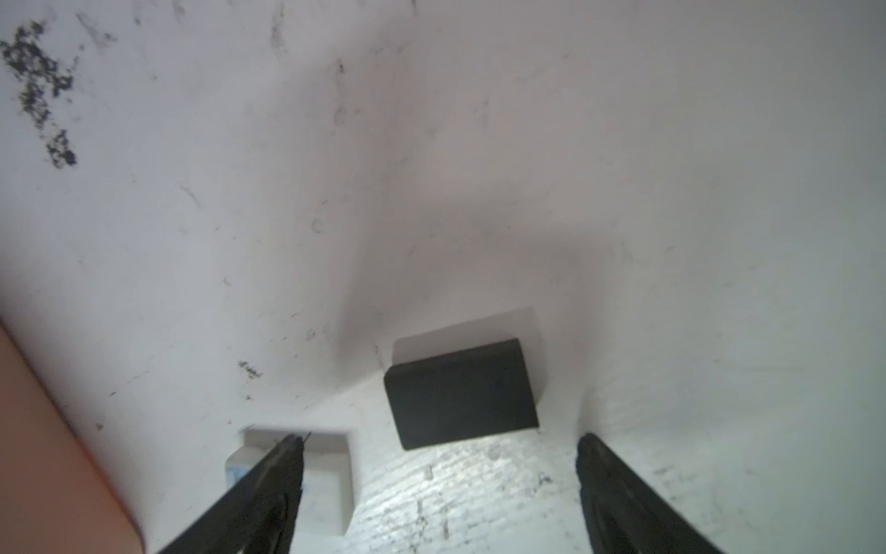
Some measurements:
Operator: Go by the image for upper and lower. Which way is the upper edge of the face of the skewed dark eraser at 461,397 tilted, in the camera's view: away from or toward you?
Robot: Toward.
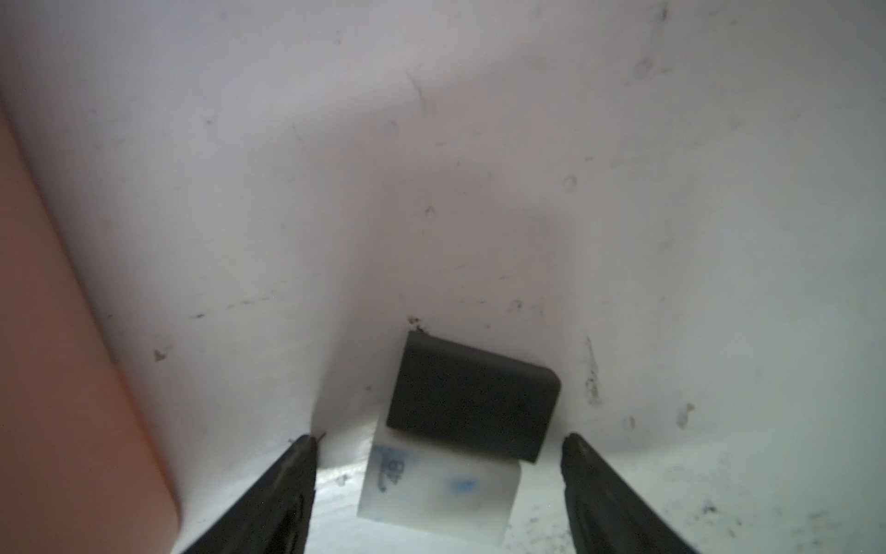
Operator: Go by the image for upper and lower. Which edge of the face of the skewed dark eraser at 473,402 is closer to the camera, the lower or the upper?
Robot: Upper.
